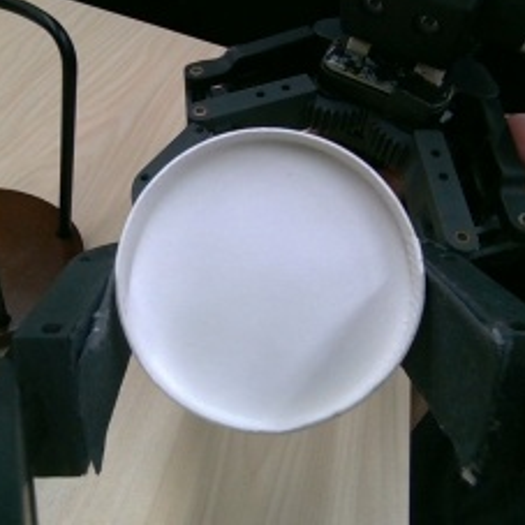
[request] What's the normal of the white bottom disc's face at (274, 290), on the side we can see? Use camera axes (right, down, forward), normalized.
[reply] (0.03, -0.07, -1.00)
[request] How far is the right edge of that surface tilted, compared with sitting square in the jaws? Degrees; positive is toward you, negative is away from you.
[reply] 3
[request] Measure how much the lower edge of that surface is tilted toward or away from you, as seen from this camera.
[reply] Toward by 1°
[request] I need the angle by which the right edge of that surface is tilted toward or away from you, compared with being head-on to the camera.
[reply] Away by 3°
